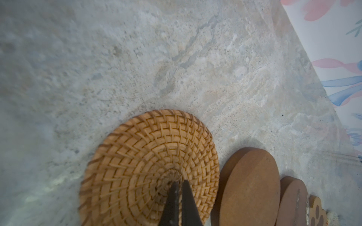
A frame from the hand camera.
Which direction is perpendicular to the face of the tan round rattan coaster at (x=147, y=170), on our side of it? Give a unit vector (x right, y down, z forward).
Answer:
[0.46, 0.00, -0.89]
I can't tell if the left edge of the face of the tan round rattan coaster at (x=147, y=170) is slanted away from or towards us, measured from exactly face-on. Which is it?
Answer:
towards
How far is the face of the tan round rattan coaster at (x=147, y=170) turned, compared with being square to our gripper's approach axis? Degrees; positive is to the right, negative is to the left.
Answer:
29
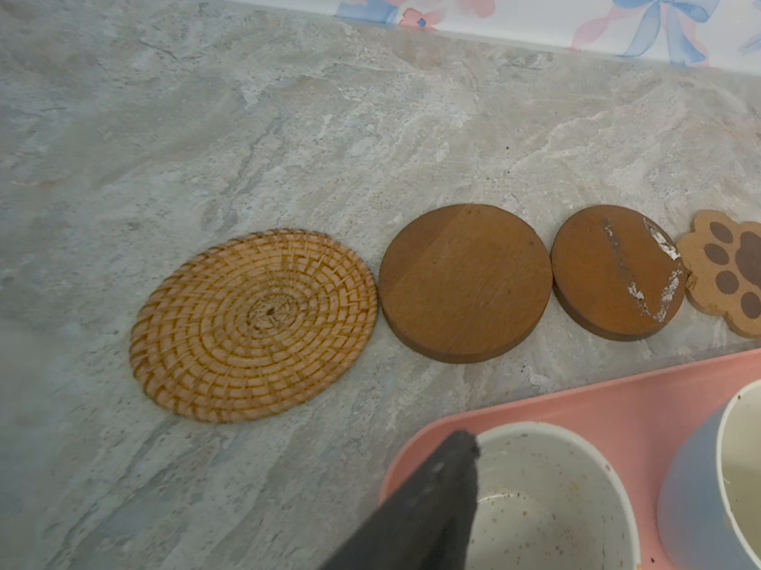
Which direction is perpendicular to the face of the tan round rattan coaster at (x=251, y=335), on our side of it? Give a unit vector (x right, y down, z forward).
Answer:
[-0.07, -0.48, -0.88]
